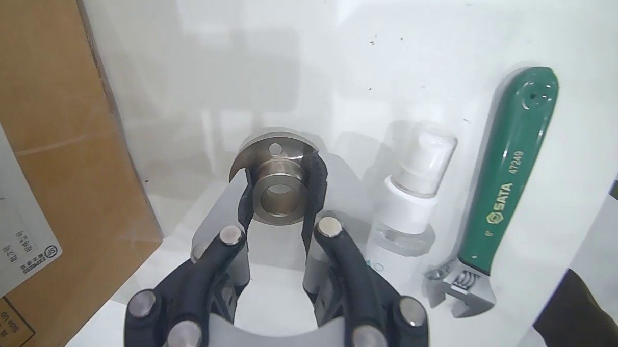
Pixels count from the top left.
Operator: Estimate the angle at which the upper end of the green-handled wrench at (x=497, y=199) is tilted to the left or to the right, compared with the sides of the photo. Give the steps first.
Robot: Ends: upper (x=536, y=67); lower (x=451, y=317)
Result: Right by 19°
